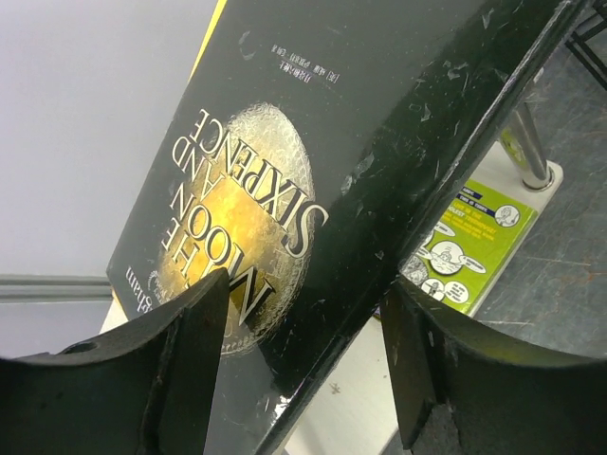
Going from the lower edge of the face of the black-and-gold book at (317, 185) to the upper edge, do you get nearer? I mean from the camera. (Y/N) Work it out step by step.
Normal (right, down, forward): [-0.62, -0.12, -0.78]
Result: N
